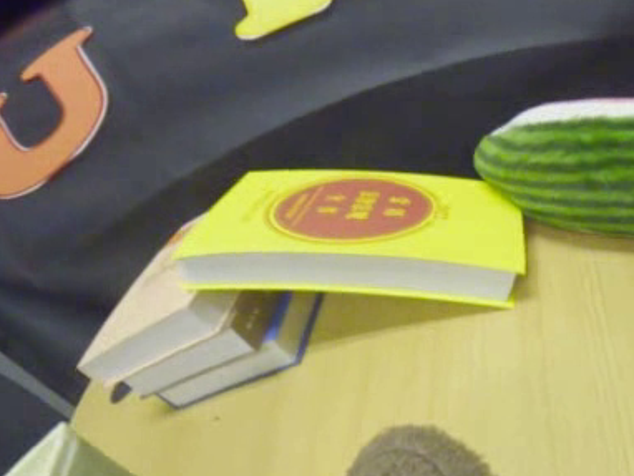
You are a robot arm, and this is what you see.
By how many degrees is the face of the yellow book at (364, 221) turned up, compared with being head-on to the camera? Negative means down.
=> 60
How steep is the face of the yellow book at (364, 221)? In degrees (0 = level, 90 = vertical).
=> 30°.
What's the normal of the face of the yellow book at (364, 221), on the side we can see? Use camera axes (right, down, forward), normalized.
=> [-0.02, -0.85, -0.53]
